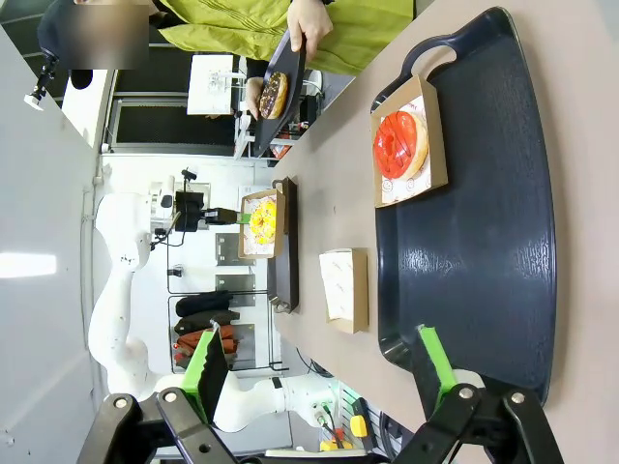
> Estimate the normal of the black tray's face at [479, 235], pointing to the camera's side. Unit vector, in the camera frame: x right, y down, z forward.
(-0.94, -0.01, -0.33)
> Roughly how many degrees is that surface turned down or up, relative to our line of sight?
1 deg up.
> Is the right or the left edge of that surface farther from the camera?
Left.
